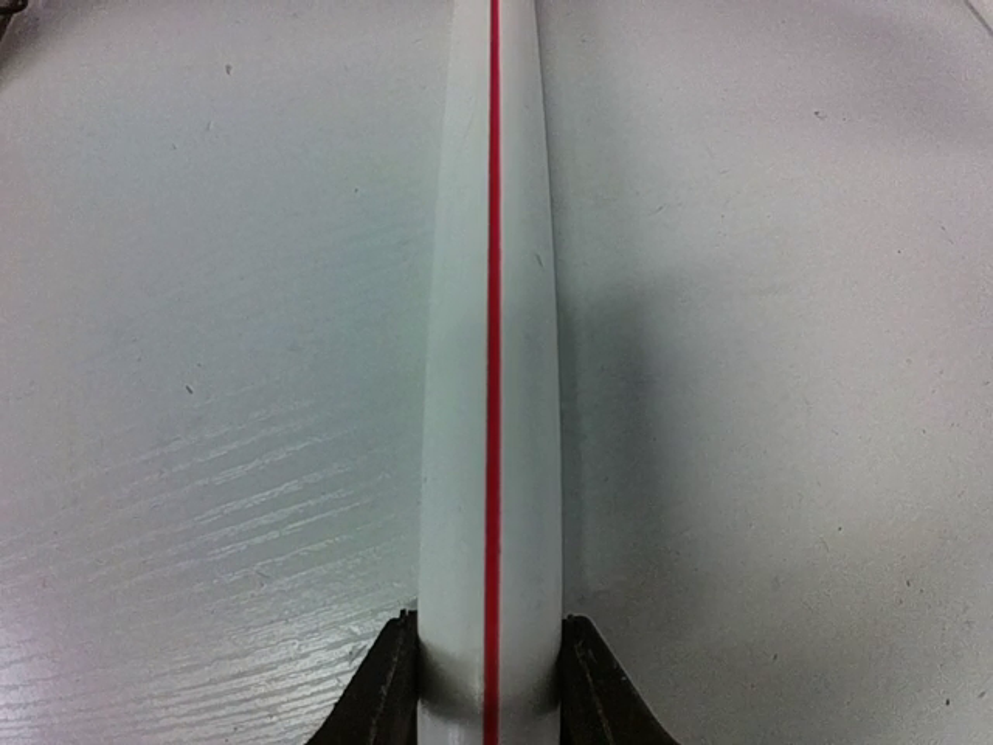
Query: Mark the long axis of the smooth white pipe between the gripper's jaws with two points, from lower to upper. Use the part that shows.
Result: (489, 744) and (489, 0)
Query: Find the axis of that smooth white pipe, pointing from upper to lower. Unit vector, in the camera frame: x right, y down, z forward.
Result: x=0.00, y=0.94, z=-0.33
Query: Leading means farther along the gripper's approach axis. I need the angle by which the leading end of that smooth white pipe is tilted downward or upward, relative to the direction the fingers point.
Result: 44° up
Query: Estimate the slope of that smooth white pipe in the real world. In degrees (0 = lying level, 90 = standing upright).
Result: 1°
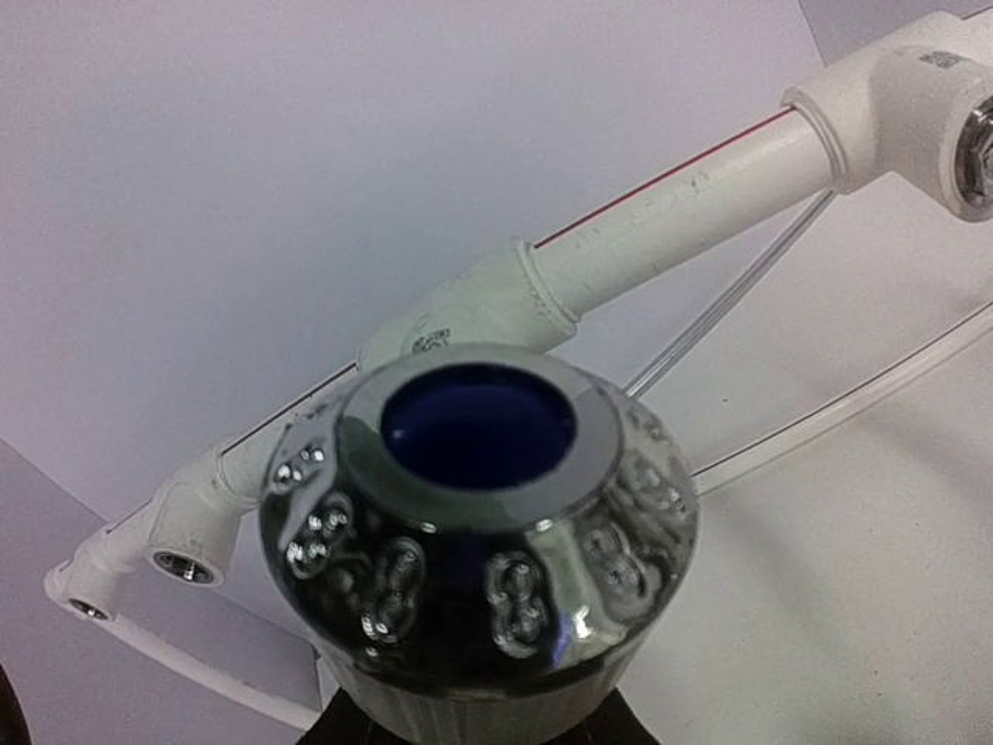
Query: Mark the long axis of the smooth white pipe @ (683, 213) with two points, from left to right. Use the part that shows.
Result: (550, 292) and (818, 136)
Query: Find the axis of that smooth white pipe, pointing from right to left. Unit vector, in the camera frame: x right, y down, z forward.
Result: x=-0.82, y=0.46, z=0.34
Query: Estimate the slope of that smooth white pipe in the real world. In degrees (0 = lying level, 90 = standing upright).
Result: 0°
